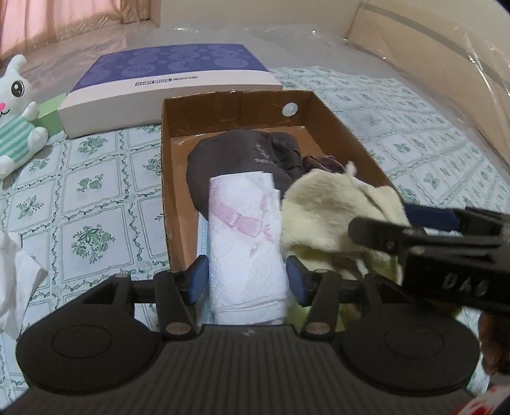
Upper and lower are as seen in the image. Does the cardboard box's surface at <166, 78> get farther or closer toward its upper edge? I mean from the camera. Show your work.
Normal (right, down, forward): (0.14, -0.60, -0.79)
Result: Farther.
